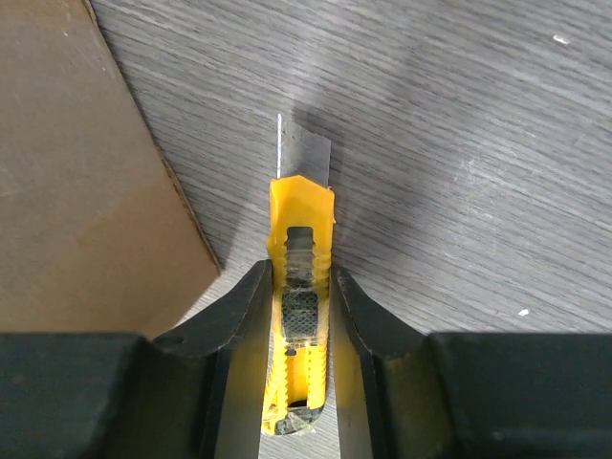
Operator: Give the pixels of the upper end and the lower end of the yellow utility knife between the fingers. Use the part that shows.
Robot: (303, 115) and (300, 435)
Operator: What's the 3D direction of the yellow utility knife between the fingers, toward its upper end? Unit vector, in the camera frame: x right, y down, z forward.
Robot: [0.01, -0.92, -0.38]
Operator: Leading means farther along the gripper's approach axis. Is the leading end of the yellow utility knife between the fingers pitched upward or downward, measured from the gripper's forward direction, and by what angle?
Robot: Up by 62°.
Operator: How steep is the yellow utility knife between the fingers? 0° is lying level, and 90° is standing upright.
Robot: 3°.
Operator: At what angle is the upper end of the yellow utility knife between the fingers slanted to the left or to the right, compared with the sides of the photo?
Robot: 0°.
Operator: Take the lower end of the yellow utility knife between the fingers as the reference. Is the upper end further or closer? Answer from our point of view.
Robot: Closer.
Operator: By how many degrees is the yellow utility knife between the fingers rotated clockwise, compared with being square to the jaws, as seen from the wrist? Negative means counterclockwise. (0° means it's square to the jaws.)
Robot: 0
